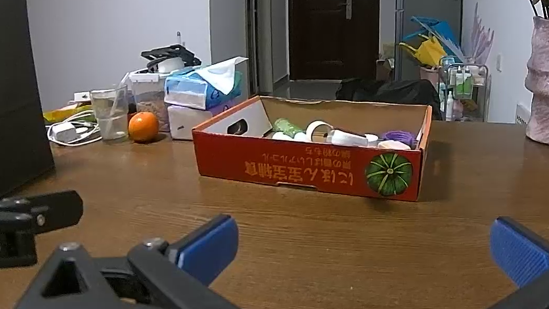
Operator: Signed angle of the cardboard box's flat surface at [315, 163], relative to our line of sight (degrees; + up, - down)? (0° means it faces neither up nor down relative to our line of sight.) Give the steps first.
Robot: Normal (right, down, forward): (-0.40, 0.40, -0.82)
Result: -26
